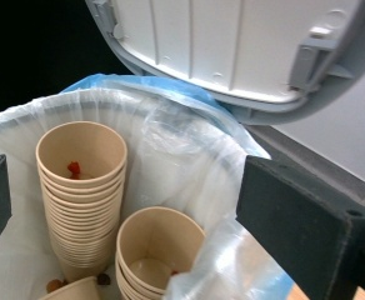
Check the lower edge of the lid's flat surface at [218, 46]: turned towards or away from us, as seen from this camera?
Away.
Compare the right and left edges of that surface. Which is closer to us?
Right.
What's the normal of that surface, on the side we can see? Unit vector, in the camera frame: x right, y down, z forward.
(-0.63, 0.62, -0.47)
